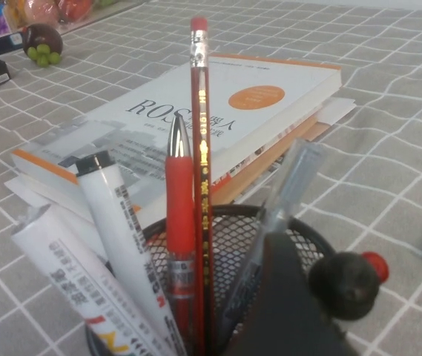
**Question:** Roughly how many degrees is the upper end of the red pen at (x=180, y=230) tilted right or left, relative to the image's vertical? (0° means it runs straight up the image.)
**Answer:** Left by 2°.

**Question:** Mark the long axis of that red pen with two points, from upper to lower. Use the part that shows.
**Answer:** (x=177, y=113) and (x=183, y=355)

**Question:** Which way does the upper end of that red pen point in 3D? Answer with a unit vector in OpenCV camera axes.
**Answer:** x=-0.03, y=-1.00, z=-0.03

